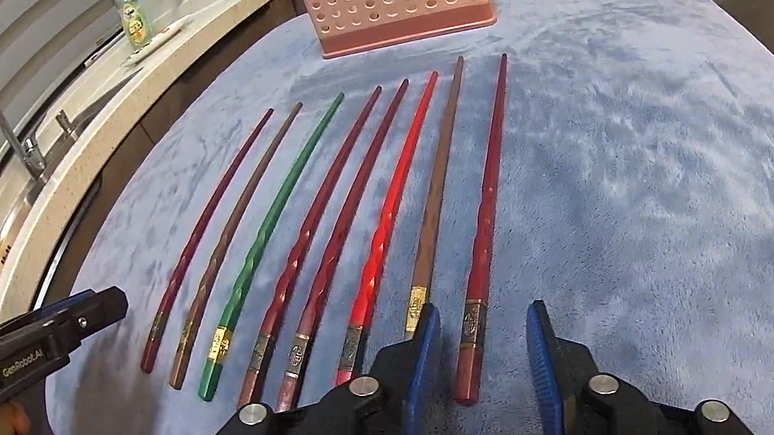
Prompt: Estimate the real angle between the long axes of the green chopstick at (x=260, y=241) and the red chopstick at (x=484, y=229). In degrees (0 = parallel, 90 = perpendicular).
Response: 1°

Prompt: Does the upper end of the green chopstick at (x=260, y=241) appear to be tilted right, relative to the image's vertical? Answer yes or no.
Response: yes

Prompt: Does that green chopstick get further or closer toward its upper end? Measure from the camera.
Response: further

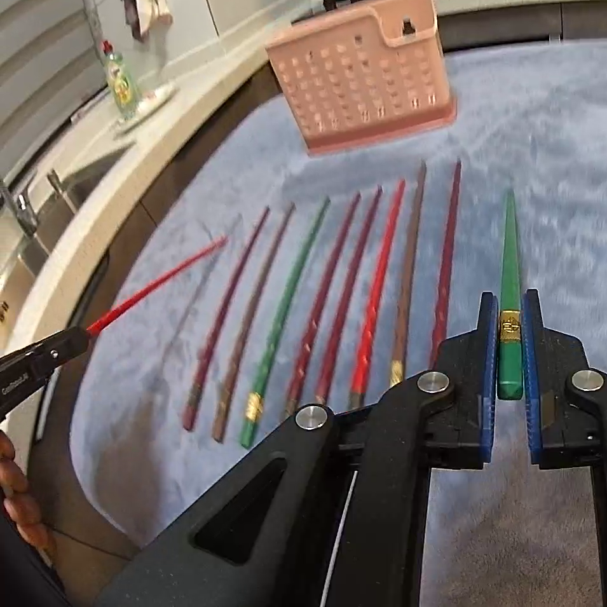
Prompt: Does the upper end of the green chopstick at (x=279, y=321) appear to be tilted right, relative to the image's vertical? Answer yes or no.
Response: yes

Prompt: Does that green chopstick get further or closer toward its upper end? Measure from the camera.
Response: further

